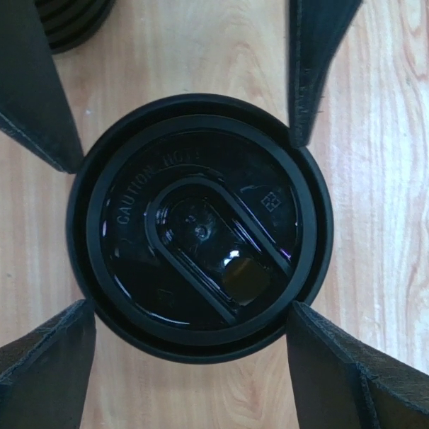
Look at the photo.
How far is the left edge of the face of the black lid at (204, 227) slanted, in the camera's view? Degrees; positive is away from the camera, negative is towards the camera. 2
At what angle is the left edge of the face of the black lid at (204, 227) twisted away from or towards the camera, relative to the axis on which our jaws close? 3 degrees away
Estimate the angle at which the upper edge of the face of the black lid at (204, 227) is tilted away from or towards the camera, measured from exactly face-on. 4 degrees away
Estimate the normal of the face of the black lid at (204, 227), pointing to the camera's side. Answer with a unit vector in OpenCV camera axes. x=-0.01, y=-0.11, z=-0.99
